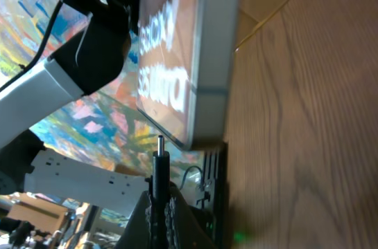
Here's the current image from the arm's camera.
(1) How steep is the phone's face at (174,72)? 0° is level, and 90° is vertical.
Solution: 25 degrees
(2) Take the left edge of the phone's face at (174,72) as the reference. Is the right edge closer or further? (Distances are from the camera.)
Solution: closer
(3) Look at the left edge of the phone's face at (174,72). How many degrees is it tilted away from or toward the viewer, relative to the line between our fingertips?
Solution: 77 degrees away from the viewer
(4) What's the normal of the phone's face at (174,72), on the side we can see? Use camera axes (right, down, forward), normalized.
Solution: (-0.93, -0.01, -0.36)
